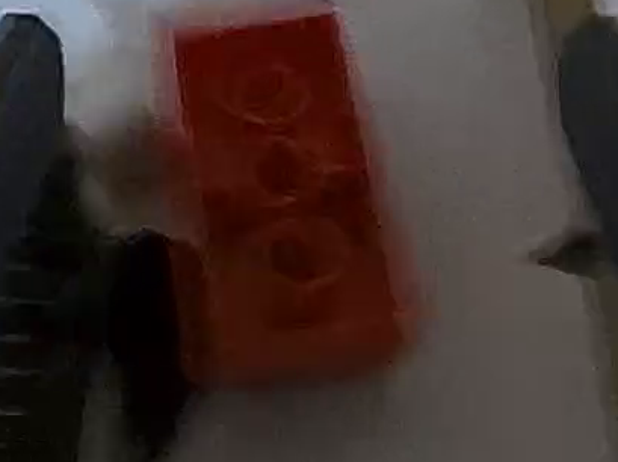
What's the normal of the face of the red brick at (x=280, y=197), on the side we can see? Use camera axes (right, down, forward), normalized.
[-0.09, -0.42, -0.91]
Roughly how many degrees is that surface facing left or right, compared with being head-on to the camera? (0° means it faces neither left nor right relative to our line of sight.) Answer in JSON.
{"direction": "left", "degrees": 7}
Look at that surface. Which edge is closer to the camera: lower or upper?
Lower
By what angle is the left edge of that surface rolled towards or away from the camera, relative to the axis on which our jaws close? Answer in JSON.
{"direction": "away", "degrees": 5}
